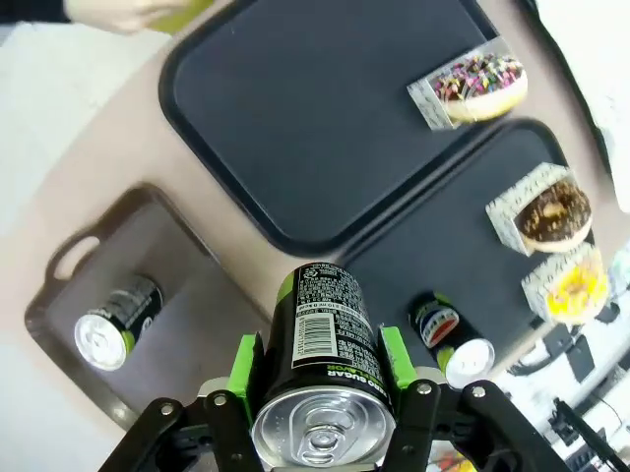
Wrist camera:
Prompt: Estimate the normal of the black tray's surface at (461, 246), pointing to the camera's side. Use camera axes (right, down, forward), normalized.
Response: [0.09, 0.25, -0.96]

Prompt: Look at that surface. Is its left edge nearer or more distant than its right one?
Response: nearer

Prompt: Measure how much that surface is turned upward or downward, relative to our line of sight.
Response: down by 18 degrees

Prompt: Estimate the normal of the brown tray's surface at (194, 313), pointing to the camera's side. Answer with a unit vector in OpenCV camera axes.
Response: [0.08, 0.25, -0.96]

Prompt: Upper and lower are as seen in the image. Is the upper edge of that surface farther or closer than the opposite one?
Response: closer

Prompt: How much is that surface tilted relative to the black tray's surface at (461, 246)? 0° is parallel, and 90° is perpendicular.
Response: 0 degrees

